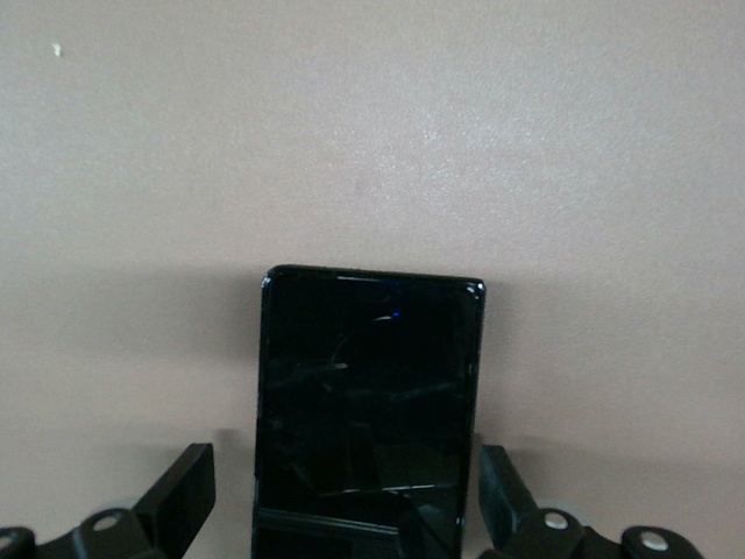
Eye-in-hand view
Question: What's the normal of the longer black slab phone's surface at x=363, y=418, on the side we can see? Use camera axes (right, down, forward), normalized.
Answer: [-0.07, 0.08, -0.99]

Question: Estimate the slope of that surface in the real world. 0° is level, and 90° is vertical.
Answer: 1°.

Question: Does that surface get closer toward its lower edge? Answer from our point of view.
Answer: No.

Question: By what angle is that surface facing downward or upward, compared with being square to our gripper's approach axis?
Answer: 0°.

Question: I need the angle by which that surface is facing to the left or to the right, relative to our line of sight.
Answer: To the left by 6°.

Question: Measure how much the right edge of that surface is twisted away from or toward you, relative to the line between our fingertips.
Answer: Toward me by 4°.

